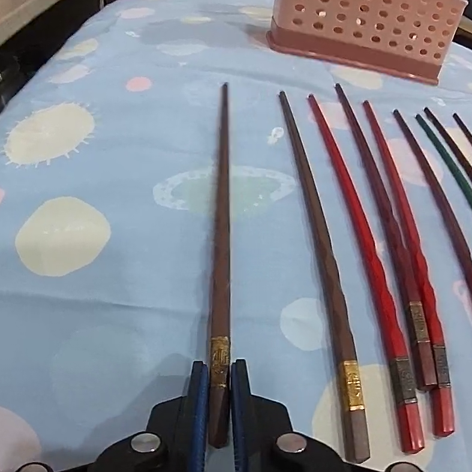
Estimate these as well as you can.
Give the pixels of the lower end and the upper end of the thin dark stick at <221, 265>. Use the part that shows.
<217, 447> and <225, 83>
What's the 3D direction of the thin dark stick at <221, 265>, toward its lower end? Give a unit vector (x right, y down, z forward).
[0.01, 0.77, -0.63]
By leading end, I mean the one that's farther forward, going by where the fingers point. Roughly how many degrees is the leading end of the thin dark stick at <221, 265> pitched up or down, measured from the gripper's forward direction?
up by 41°
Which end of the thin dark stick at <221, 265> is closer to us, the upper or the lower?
lower
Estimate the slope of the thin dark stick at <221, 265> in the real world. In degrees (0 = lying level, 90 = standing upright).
1°
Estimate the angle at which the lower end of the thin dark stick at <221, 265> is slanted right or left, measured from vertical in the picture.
left by 1°
